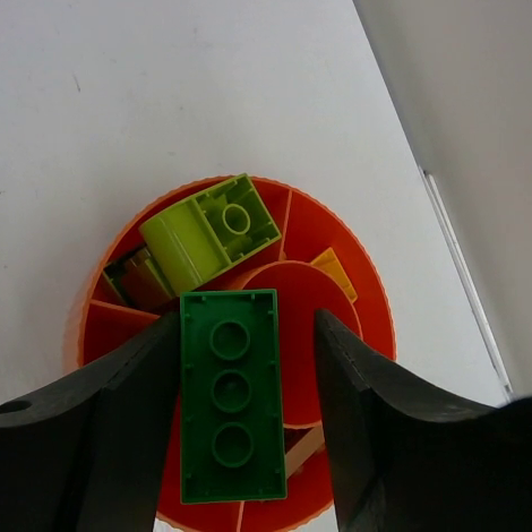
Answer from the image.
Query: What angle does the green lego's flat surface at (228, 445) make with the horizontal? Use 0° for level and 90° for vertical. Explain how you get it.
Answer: Normal (right, down, forward): x=0.12, y=-0.30, z=-0.95
Up: x=0.51, y=-0.19, z=-0.84
Result: 24 degrees
